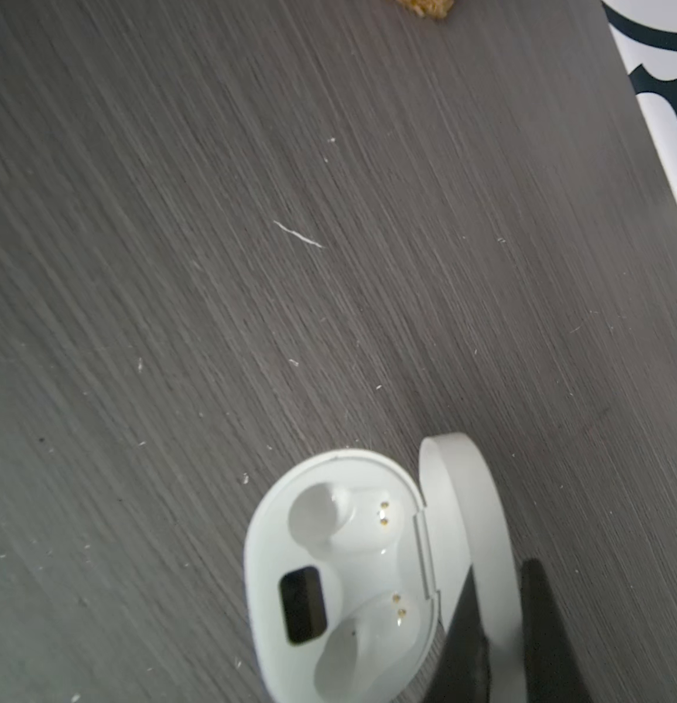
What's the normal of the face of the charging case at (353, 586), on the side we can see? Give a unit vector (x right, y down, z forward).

(-0.01, -0.06, -1.00)

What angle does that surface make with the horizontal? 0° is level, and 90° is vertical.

11 degrees

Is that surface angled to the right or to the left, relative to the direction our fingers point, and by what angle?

25 degrees right

